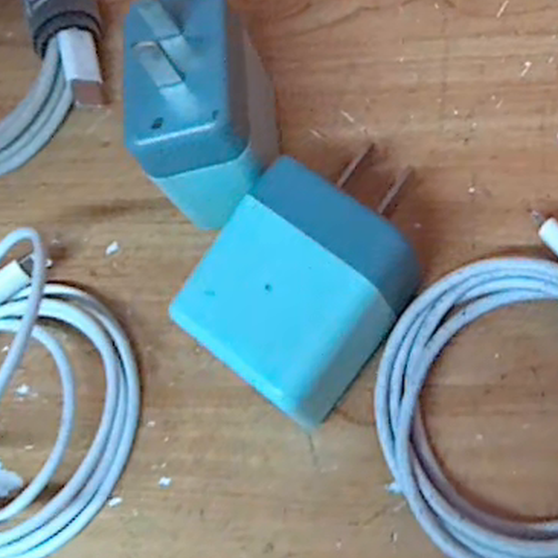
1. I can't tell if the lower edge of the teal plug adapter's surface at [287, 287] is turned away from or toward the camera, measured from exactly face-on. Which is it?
toward the camera
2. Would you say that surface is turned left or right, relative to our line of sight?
left
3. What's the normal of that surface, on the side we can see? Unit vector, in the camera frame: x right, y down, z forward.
(-0.29, -0.34, -0.89)
